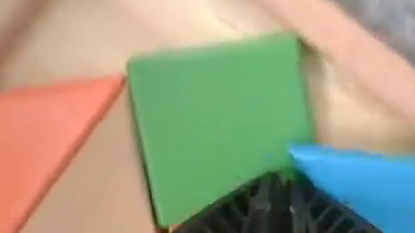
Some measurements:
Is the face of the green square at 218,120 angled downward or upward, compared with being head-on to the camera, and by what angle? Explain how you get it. Normal (right, down, forward): (-0.15, 0.18, -0.97)
Result: down by 11 degrees
